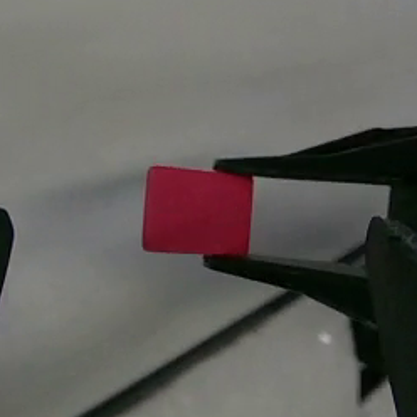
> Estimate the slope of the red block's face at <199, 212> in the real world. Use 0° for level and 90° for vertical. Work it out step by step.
Normal (right, down, forward): (0.39, 0.08, -0.92)
Up: (0.70, 0.00, -0.71)
Result: 22 degrees
